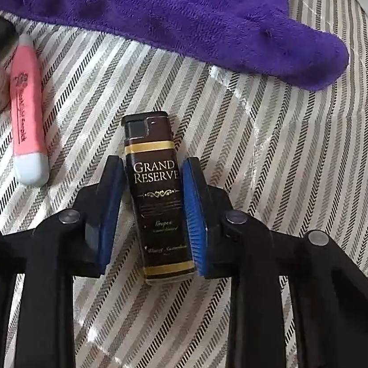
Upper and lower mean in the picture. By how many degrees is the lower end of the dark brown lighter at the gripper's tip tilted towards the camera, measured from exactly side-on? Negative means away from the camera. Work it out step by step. Ends: lower [170, 280]; upper [144, 112]
Axis, upper to lower (right, down, forward): [0.18, 0.98, -0.10]
Result: 4
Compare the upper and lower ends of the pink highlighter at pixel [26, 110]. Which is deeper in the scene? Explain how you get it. Ends: lower [35, 186]; upper [23, 33]
Axis, upper to lower (right, down, forward): [0.30, 0.95, -0.09]
Result: upper
